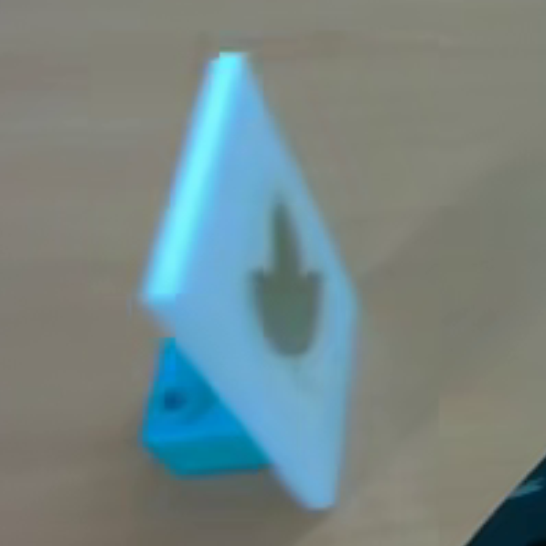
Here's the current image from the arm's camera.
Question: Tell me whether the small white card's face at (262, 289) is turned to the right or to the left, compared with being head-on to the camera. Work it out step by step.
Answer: Normal (right, down, forward): [0.94, -0.07, -0.34]
Result: Right.

